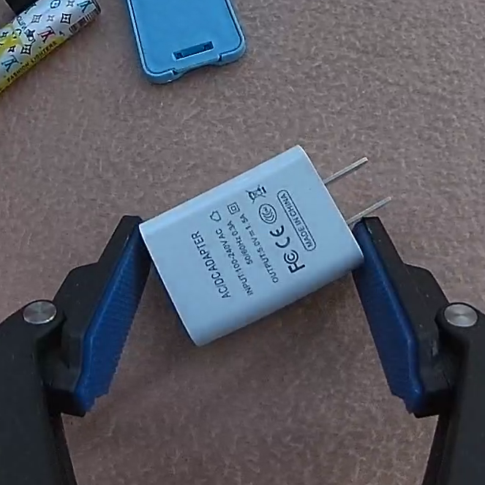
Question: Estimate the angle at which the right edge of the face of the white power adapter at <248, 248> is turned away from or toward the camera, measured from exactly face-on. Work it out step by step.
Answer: Normal (right, down, forward): [-0.05, -0.13, -0.99]
Result: toward by 2°

